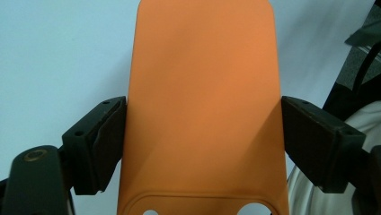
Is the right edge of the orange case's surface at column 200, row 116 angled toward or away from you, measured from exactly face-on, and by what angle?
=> 5 deg away.
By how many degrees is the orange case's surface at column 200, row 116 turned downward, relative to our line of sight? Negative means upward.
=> -10
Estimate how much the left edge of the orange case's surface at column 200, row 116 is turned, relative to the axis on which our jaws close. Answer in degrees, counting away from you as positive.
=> -2
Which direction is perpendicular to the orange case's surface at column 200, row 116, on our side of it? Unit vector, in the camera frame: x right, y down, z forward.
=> (0.03, -0.22, -0.98)
